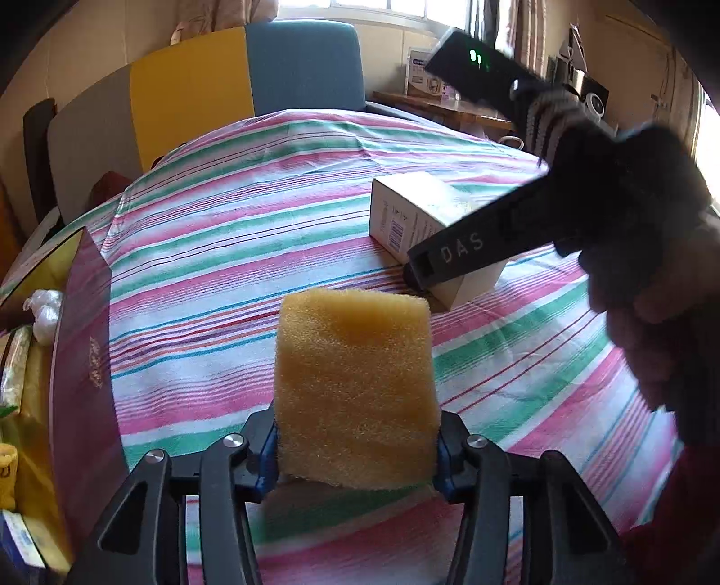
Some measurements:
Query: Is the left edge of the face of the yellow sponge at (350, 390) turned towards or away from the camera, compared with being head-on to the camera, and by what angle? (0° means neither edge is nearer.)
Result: Away by 3 deg
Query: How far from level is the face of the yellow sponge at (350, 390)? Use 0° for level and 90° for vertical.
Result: 27 deg
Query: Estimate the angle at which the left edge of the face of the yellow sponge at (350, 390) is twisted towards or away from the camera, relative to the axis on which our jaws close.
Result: Away by 3 deg
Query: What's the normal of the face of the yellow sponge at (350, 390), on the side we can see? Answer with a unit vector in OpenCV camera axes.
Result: x=-0.02, y=-0.30, z=-0.95
